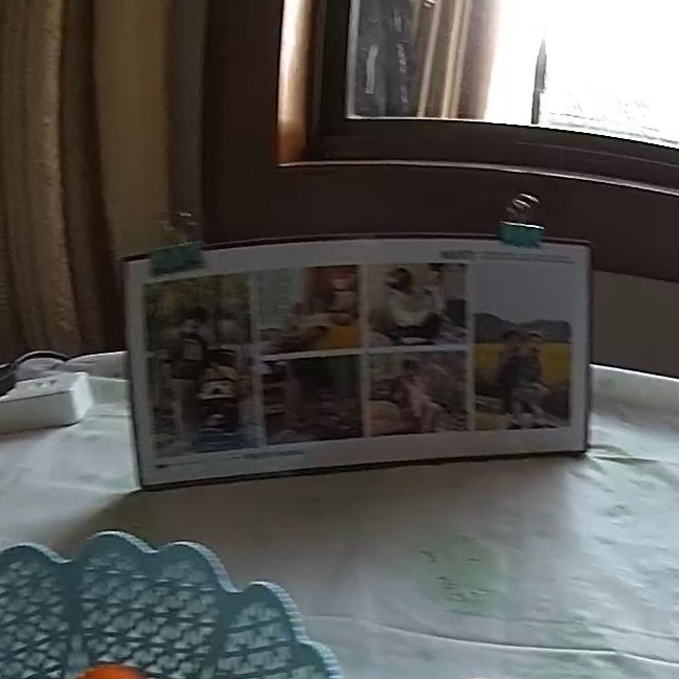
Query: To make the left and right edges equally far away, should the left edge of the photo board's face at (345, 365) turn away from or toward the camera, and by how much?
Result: Turn it away from the camera by 4°
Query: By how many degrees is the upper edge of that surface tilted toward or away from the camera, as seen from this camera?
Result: Toward the camera by 2°
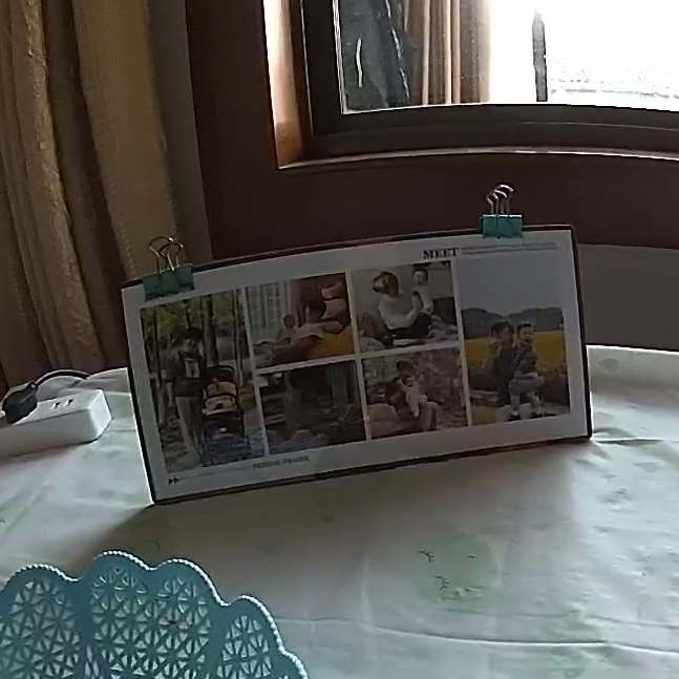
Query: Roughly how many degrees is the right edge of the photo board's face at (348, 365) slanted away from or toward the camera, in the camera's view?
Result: Away from the camera by 1°
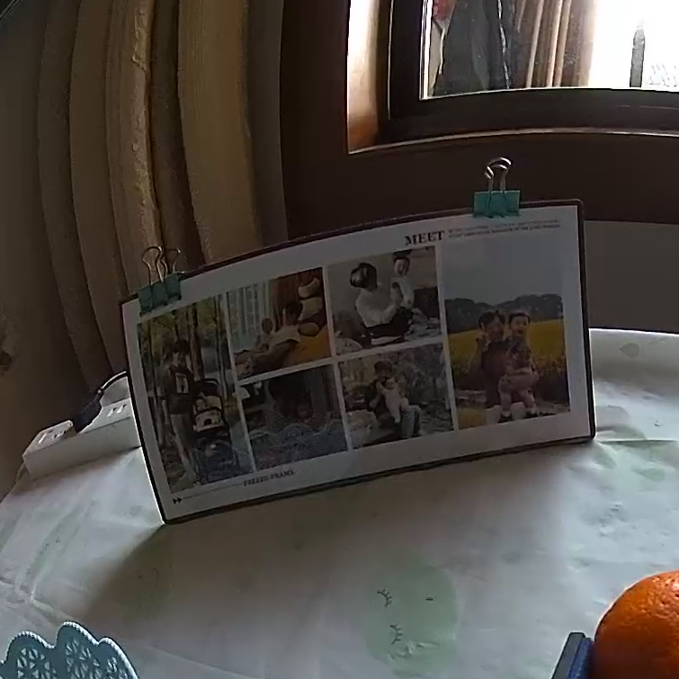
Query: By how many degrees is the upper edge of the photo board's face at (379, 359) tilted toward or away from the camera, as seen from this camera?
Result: Toward the camera by 6°
